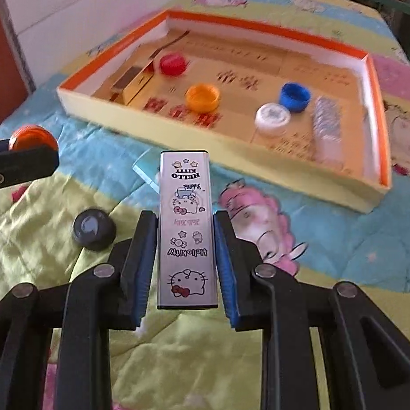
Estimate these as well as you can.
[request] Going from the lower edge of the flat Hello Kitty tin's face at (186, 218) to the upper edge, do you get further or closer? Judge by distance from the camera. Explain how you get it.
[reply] Normal (right, down, forward): x=0.07, y=-0.43, z=-0.90
Result: further
